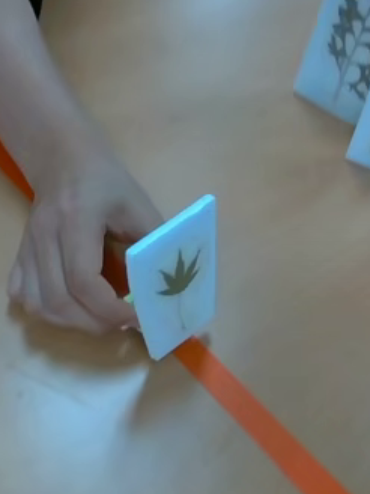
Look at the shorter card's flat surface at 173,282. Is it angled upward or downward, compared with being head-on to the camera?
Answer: down
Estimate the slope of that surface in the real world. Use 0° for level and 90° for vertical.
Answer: 81°
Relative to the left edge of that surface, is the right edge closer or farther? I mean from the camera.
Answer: farther
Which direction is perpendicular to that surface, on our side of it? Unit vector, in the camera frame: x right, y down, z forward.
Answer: (0.68, 0.48, -0.55)
